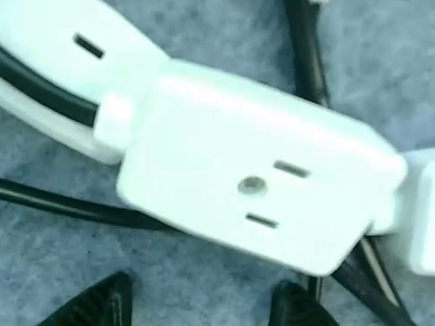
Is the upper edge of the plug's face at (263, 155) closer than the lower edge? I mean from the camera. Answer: yes
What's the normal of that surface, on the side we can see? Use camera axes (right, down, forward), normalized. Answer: [0.05, 0.33, -0.94]
